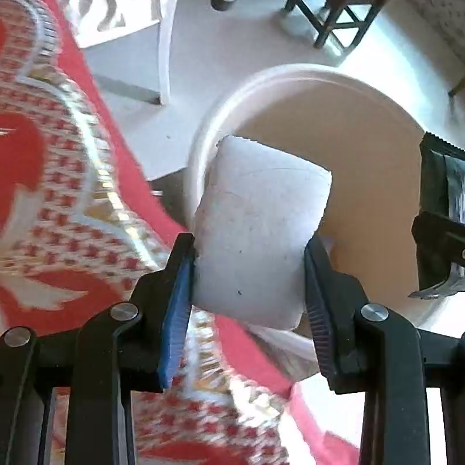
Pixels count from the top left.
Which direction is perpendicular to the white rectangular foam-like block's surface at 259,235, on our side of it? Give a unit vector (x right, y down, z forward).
x=0.06, y=-0.01, z=-1.00

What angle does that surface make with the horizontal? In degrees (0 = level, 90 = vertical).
19°

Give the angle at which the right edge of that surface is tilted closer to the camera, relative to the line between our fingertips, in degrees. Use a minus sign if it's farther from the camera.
-5

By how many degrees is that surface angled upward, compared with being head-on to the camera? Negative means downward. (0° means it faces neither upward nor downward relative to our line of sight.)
0

